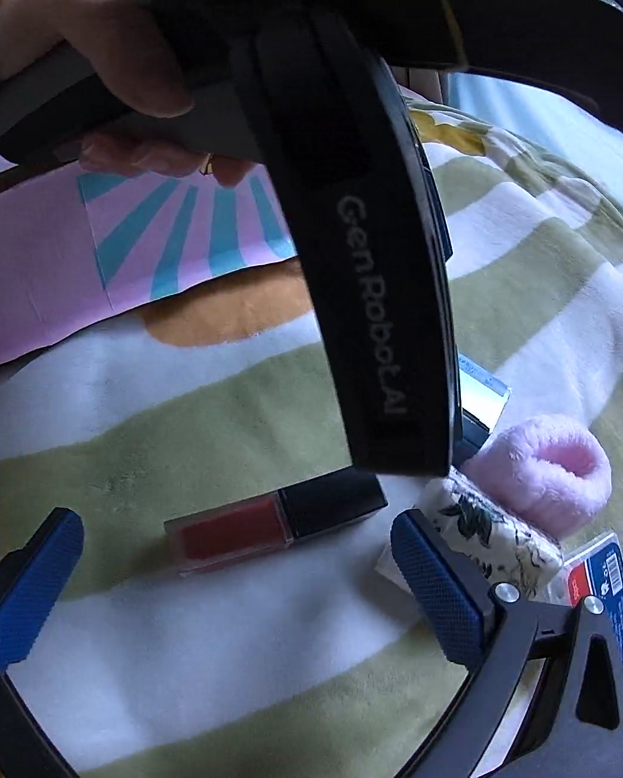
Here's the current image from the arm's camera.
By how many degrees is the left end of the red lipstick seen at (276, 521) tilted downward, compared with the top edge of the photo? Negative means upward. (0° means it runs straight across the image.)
19
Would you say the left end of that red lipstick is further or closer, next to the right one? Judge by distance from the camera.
Closer.
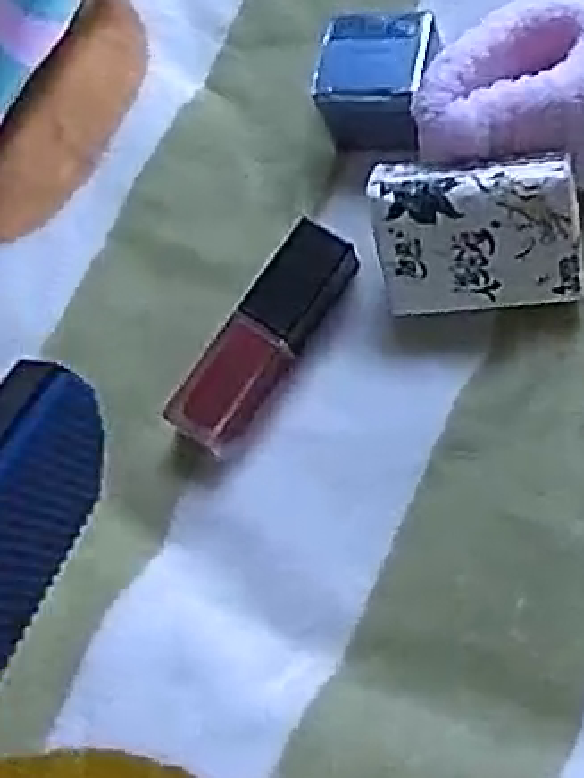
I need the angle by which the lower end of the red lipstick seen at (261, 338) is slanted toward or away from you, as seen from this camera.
5° toward me.
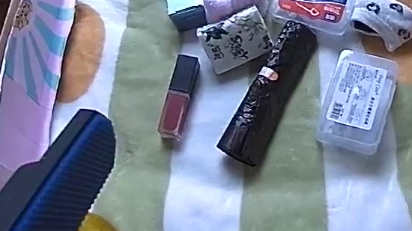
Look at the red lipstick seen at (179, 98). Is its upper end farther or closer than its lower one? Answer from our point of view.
Farther.
